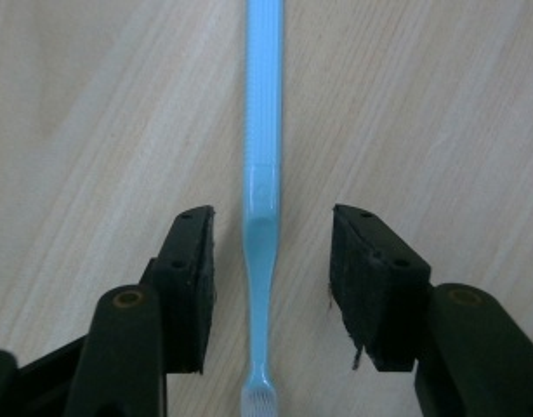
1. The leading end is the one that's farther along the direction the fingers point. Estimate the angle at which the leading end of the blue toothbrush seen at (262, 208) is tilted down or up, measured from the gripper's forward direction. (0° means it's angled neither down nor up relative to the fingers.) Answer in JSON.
{"direction": "up", "degrees": 73}
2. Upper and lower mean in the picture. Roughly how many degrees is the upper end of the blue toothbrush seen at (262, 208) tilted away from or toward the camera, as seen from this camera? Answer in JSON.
{"direction": "toward", "degrees": 2}
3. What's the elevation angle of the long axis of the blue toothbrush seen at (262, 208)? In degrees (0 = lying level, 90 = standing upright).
2°
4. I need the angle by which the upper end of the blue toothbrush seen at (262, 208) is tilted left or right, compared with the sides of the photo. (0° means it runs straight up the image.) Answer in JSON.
{"direction": "right", "degrees": 2}
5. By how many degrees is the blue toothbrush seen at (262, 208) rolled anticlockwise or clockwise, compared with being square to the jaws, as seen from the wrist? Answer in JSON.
{"direction": "clockwise", "degrees": 1}
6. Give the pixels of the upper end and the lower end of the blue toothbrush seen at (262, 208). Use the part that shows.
(267, 0) and (256, 416)
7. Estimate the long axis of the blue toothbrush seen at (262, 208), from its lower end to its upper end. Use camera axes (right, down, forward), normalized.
(0.03, -1.00, -0.03)
